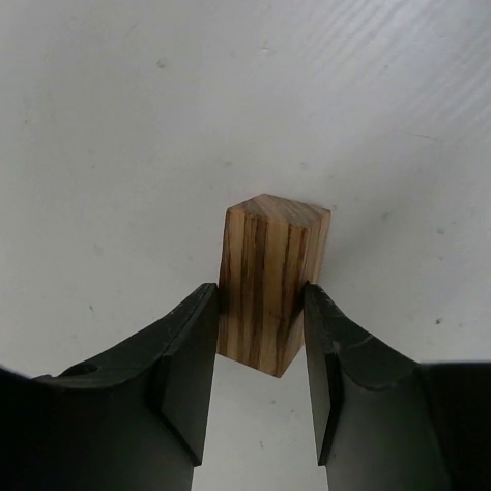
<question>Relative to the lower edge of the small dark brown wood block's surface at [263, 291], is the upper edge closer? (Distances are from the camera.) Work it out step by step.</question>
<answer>Normal (right, down, forward): (-0.35, 0.29, -0.89)
Result: yes</answer>
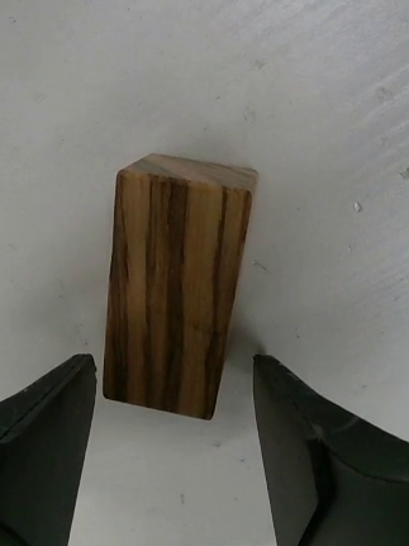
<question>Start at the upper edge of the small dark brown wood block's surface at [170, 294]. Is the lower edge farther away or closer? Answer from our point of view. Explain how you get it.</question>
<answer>Normal (right, down, forward): (-0.13, 0.34, -0.93)
Result: farther away</answer>
